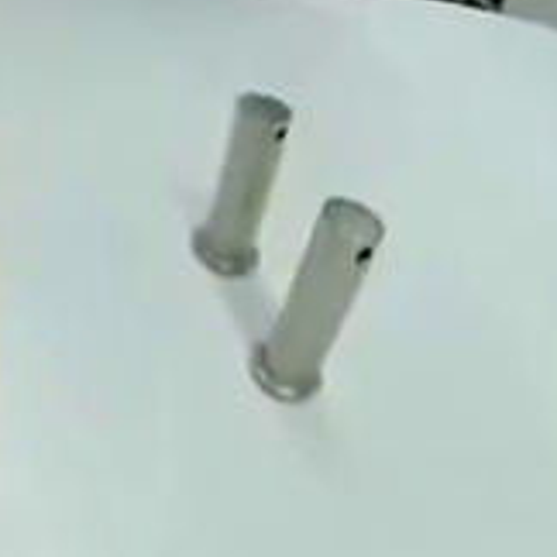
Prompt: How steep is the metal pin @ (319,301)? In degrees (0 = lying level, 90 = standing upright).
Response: 89 degrees

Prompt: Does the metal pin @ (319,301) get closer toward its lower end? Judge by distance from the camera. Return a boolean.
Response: false

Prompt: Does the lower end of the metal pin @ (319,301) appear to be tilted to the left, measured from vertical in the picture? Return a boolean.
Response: true

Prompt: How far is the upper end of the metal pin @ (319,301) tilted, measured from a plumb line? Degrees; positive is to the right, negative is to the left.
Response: 1

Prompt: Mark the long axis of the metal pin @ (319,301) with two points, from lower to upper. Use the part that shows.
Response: (272,396) and (360,205)

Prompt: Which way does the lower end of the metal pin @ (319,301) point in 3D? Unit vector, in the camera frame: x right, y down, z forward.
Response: x=-0.33, y=0.74, z=0.58

